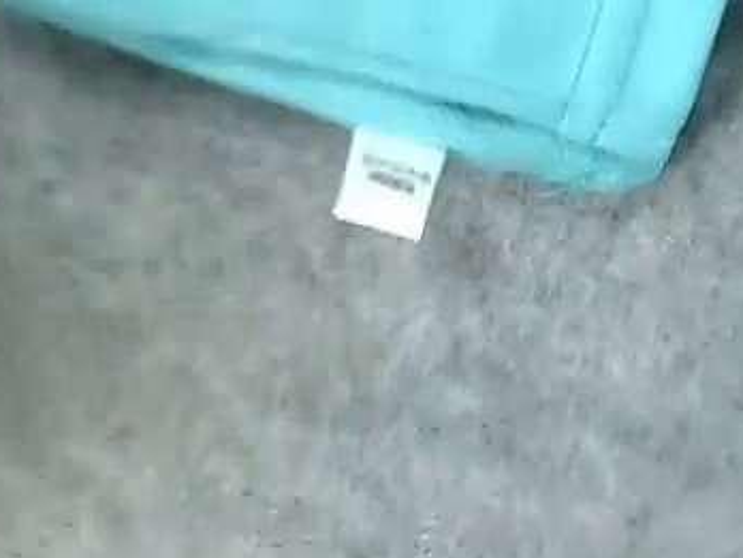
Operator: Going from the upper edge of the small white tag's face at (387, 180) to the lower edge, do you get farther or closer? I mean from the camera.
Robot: farther
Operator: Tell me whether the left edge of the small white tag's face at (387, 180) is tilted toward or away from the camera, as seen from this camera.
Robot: away from the camera
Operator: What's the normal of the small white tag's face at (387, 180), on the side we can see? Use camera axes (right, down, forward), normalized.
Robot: (-0.22, 0.30, -0.93)
